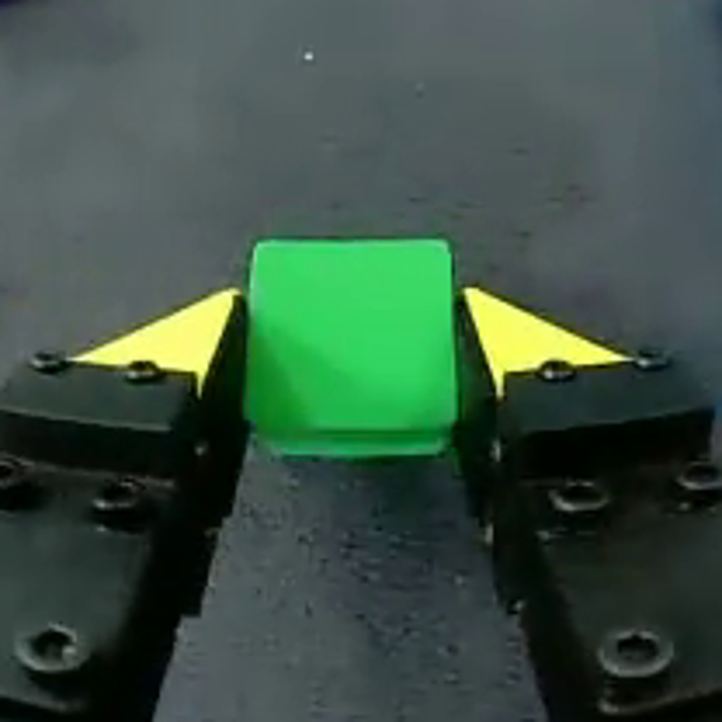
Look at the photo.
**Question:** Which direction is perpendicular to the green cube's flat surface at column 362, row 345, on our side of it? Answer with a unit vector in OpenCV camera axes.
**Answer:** (-0.01, -0.27, -0.96)

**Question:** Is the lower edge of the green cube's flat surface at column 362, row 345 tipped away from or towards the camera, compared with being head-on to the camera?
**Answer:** towards the camera

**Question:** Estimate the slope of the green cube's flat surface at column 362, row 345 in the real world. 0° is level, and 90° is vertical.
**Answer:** 1°

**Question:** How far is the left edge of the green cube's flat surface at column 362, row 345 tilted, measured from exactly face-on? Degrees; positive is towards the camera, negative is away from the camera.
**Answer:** -1

